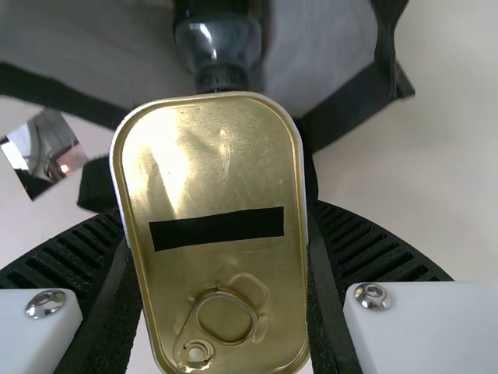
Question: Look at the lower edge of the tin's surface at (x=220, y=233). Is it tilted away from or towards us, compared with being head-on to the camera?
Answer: Away.

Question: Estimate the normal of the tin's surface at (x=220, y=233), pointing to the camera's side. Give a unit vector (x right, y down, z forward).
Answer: x=0.06, y=0.11, z=-0.99

